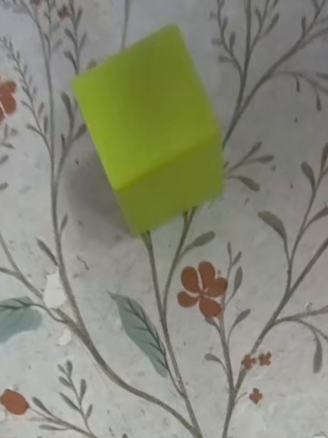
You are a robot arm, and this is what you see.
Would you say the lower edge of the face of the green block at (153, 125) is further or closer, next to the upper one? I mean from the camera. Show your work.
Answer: Normal (right, down, forward): (-0.09, -0.33, -0.94)
Result: Closer.
